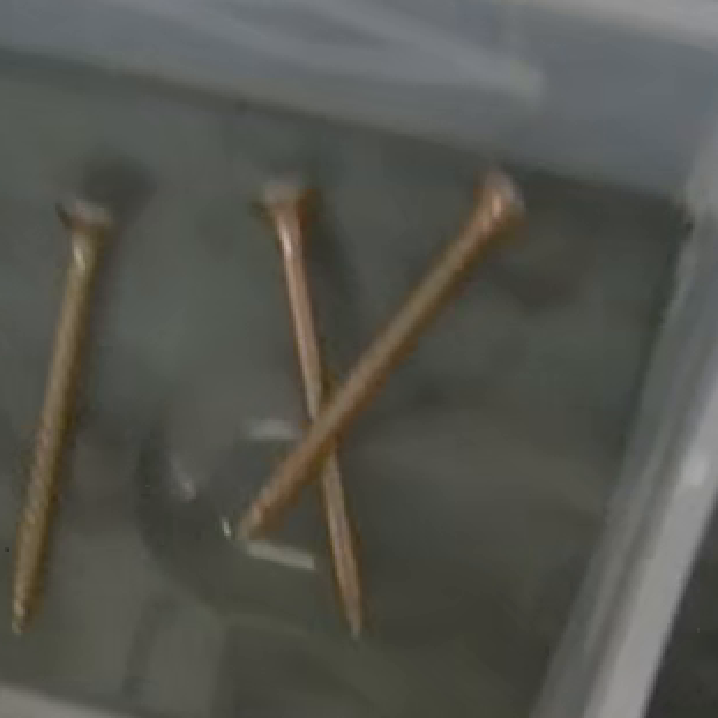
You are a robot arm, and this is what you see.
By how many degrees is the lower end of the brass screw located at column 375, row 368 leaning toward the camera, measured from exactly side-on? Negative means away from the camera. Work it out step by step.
Ends: lower column 242, row 540; upper column 516, row 185
Axis, upper to lower (right, down, forward): x=-0.64, y=0.76, z=0.05
Result: -3

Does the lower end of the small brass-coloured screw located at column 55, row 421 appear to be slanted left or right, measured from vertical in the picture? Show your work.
Ends: lower column 17, row 630; upper column 96, row 201
Result: left

